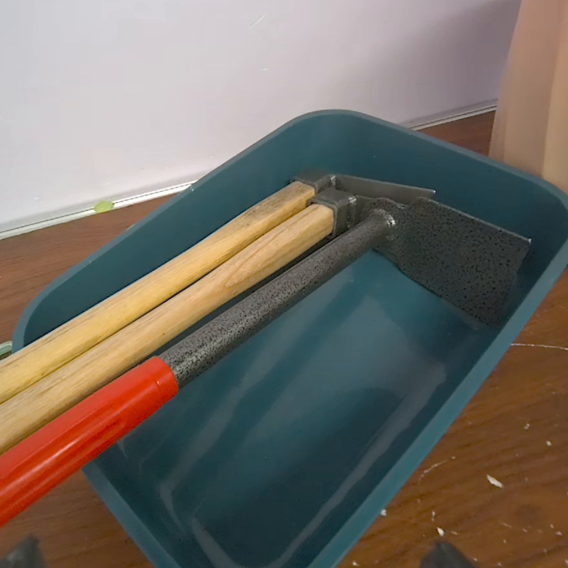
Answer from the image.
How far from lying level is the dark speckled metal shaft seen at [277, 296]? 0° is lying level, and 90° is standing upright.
11°
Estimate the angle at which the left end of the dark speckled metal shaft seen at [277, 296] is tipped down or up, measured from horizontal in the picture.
down by 35°
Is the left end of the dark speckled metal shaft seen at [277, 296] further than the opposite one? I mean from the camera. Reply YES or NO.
NO
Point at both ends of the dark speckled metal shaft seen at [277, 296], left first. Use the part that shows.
[169, 373] and [392, 215]
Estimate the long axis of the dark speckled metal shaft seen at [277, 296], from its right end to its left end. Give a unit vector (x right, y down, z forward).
(-0.65, 0.42, -0.63)
